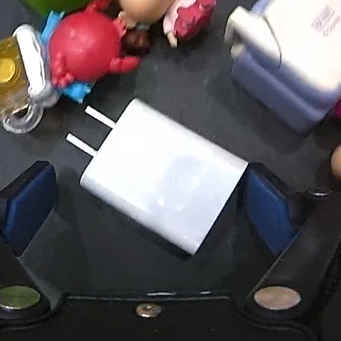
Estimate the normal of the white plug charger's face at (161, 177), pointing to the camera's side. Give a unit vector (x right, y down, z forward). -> (-0.07, -0.12, -0.99)
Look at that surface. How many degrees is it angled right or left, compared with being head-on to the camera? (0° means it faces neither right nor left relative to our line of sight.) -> Left by 5 degrees.
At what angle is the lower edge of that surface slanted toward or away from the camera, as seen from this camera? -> Toward by 6 degrees.
